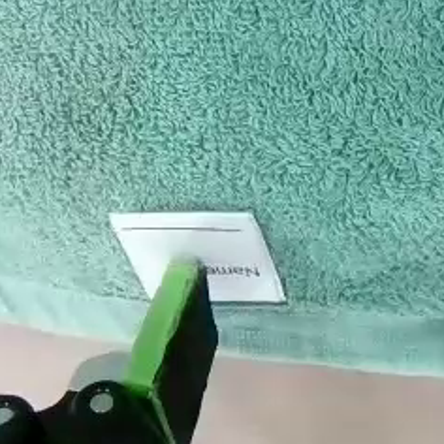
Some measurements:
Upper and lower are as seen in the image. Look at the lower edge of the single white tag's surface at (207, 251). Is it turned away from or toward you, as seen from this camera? Away.
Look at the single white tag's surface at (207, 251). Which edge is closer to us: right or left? Right.
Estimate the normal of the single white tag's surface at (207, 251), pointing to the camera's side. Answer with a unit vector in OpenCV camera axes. (-0.28, 0.51, -0.81)
